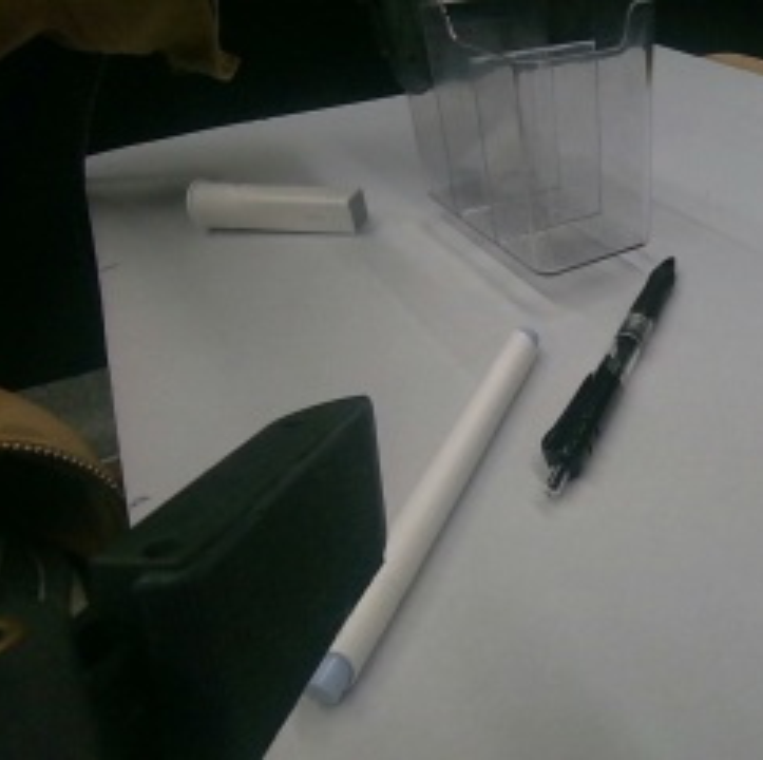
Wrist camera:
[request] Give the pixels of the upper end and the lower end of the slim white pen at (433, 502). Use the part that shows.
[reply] (529, 330) and (322, 701)
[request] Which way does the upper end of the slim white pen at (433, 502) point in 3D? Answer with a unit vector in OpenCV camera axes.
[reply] (0.45, -0.62, 0.64)
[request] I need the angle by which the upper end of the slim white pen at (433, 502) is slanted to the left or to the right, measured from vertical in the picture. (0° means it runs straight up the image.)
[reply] right by 29°
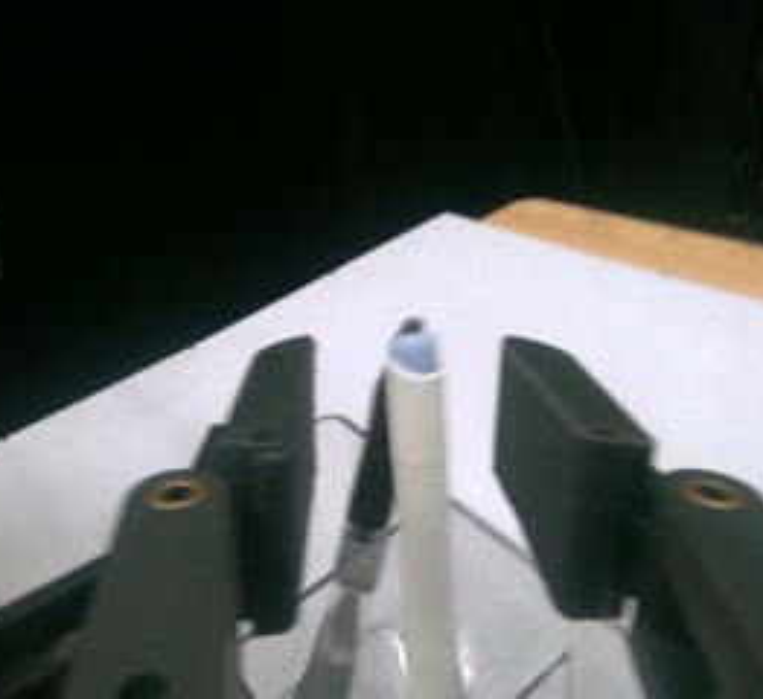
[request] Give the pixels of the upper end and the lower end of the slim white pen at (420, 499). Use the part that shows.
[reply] (408, 324) and (434, 697)
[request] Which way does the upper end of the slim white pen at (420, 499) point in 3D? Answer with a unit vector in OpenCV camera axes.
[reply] (-0.08, -0.99, -0.14)
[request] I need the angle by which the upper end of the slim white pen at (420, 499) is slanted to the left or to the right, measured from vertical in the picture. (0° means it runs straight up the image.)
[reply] left by 4°
